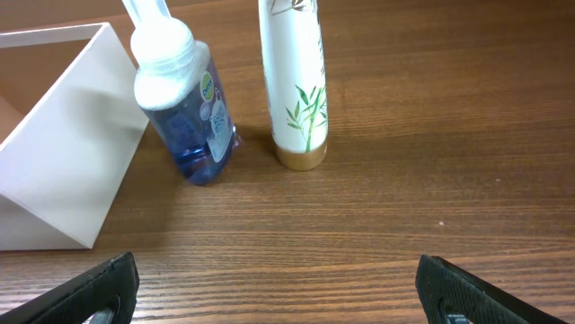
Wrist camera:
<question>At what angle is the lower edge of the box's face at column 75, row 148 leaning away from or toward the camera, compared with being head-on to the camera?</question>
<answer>4° toward</answer>
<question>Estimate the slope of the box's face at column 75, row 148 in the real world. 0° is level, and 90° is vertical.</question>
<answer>88°</answer>
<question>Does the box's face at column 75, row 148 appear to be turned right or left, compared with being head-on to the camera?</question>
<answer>right</answer>
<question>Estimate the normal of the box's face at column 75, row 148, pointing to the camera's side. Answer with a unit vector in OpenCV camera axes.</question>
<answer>[1.00, -0.03, -0.07]</answer>
